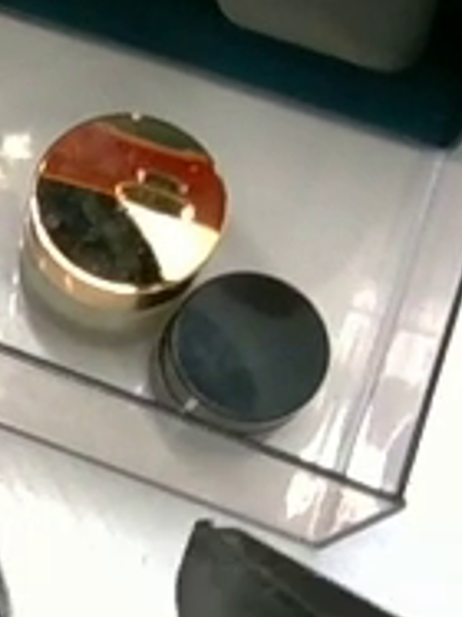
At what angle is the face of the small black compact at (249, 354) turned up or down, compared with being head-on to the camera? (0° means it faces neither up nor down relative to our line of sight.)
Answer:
18° up.
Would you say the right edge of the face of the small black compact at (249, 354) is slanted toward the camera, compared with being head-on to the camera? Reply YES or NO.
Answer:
NO
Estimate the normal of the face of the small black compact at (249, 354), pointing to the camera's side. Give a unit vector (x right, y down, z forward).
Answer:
x=0.23, y=-0.33, z=-0.92
